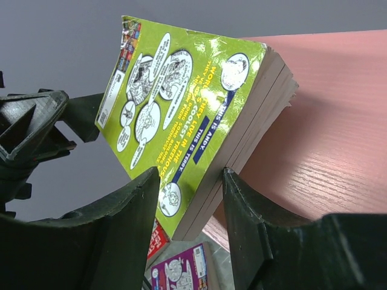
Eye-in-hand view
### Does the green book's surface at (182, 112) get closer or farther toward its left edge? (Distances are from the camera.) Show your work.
Normal (right, down, forward): (-0.72, -0.17, -0.67)
Result: farther

